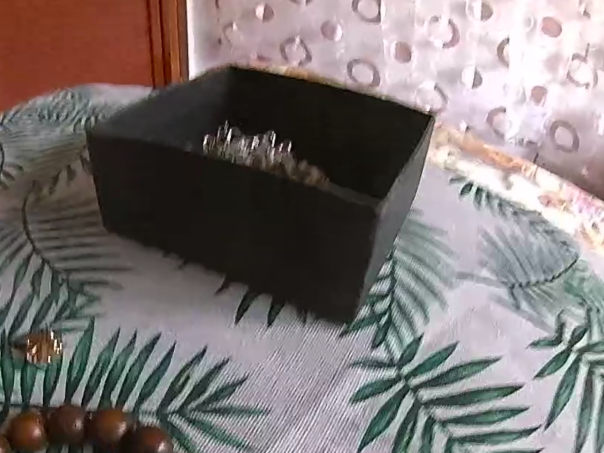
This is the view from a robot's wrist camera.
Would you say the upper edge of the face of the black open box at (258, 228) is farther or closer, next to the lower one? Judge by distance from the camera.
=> Closer.
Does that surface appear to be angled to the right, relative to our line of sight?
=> No.
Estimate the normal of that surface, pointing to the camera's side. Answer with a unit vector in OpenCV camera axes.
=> [-0.41, 0.48, -0.78]
